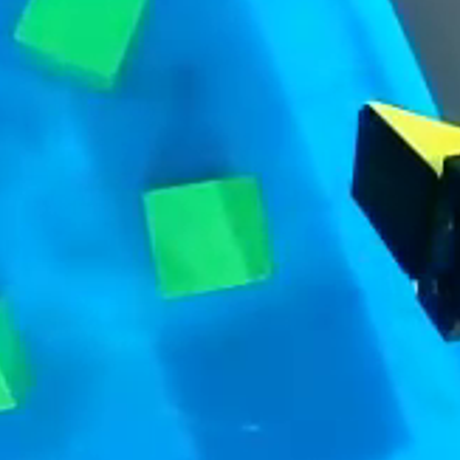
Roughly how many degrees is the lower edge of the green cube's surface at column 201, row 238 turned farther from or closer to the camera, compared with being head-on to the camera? farther by 5°
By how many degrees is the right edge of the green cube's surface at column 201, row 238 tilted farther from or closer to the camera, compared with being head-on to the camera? farther by 6°
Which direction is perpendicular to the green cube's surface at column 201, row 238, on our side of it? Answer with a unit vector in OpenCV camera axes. x=0.15, y=0.07, z=-0.99
